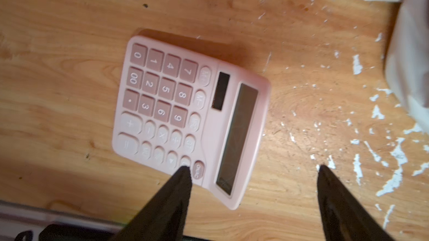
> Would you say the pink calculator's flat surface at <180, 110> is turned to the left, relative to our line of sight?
yes
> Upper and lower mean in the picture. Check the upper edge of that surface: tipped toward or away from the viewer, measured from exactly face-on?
toward
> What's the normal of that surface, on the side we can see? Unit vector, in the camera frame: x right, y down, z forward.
[-0.31, 0.34, -0.89]
